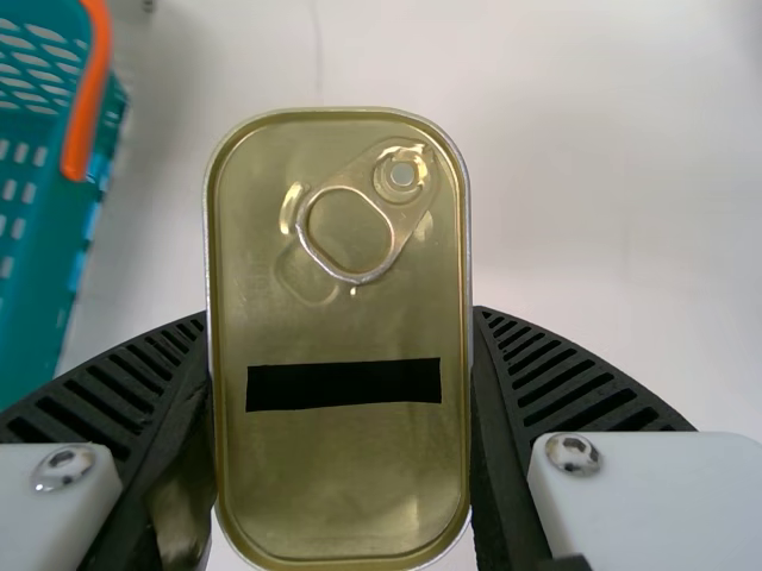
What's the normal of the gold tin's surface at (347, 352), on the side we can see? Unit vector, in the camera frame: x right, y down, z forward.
(0.06, -0.01, -1.00)
